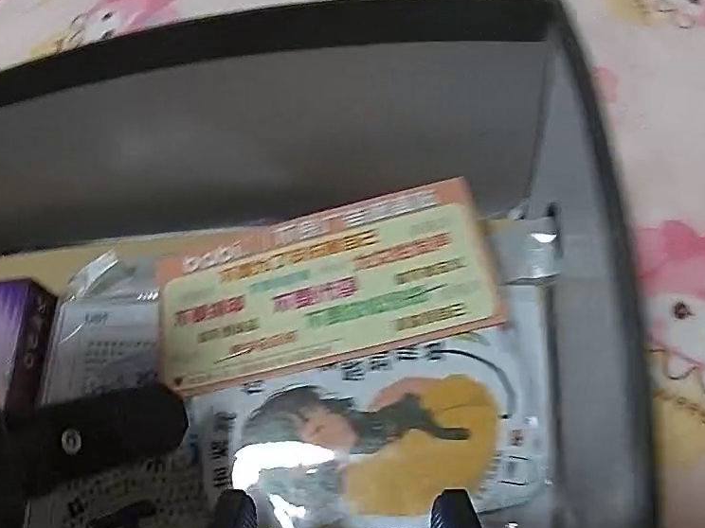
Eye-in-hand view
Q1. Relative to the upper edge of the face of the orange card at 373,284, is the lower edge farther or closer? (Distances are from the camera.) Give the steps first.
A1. Normal (right, down, forward): x=-0.15, y=-0.34, z=-0.93
Result: closer

